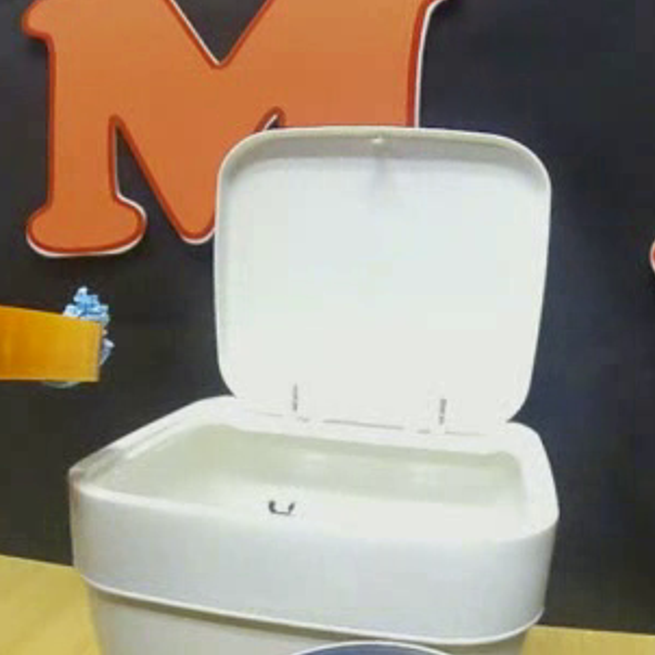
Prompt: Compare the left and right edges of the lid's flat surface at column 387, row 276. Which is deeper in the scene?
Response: Left

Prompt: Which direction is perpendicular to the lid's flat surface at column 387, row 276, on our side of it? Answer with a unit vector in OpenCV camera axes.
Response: [-0.25, 0.16, -0.95]

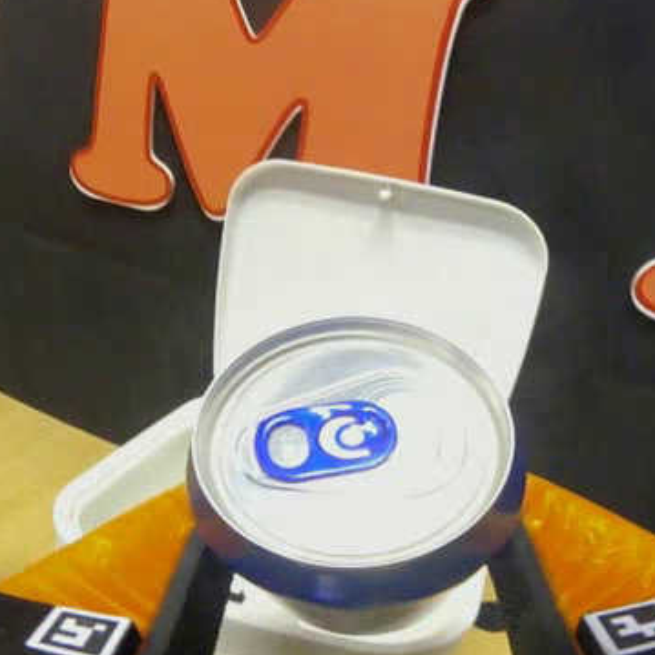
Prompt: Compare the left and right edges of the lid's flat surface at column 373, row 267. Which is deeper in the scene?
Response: Left

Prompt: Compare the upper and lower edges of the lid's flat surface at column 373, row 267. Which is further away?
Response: Lower

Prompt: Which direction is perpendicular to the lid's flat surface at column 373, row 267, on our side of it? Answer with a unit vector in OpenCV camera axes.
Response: [-0.33, 0.38, -0.86]

